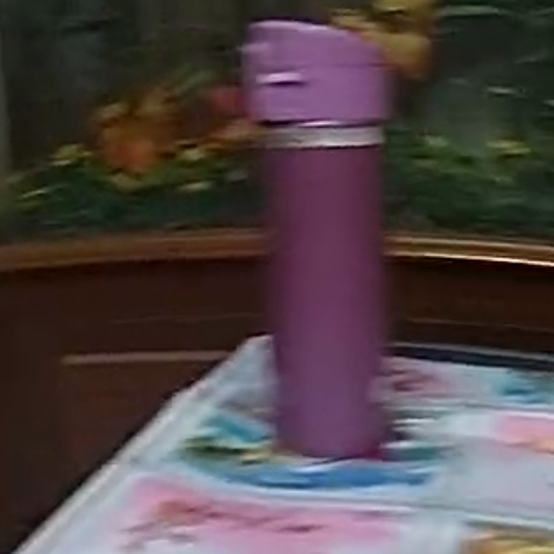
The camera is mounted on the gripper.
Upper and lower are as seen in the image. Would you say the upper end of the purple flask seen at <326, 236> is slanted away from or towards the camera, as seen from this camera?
towards

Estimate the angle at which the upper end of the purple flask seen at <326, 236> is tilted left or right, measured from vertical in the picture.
3 degrees left

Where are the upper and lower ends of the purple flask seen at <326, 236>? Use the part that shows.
<314, 19> and <335, 457>

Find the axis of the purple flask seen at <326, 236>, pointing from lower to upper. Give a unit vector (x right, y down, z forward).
(-0.06, -0.98, -0.19)

